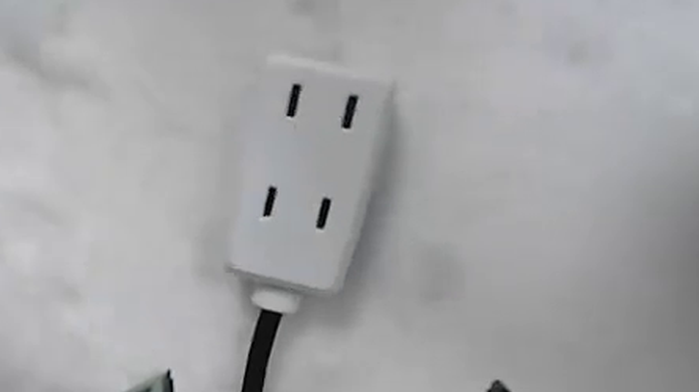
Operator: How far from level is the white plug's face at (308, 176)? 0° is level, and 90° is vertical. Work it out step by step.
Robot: Normal (right, down, forward): [0.04, 0.11, -0.99]
Up: [0.08, 0.16, -0.98]
Result: 4 degrees
